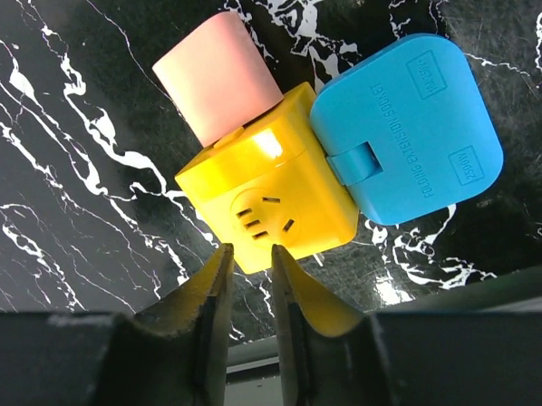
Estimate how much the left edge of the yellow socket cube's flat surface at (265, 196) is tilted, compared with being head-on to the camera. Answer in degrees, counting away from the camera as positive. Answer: 18
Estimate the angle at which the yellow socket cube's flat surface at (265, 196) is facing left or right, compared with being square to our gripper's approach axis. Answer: 18° left.
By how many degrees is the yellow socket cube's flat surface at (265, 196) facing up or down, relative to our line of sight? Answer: 29° down.
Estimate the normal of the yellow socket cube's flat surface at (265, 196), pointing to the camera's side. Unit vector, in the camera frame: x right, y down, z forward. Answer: (-0.25, 0.49, -0.83)
